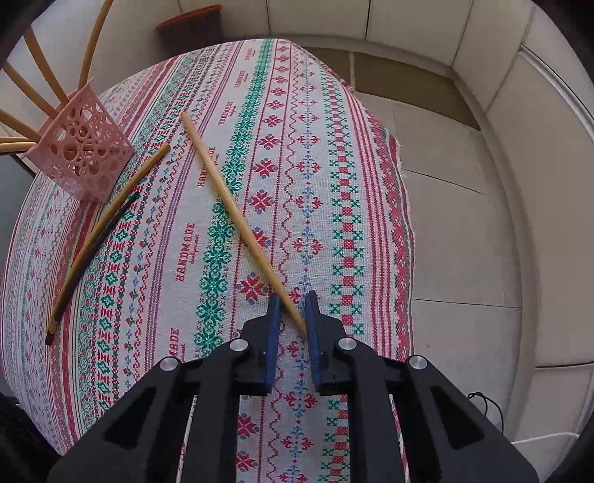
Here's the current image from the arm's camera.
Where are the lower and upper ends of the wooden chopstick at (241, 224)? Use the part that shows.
(307, 334) and (183, 113)

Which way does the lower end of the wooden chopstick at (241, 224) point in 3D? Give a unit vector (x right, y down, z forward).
[0.53, 0.78, -0.34]

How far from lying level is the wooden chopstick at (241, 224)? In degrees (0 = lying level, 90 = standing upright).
0°

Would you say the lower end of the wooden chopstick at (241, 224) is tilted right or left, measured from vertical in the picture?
Right

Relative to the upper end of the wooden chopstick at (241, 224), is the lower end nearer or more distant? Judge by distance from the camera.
Nearer

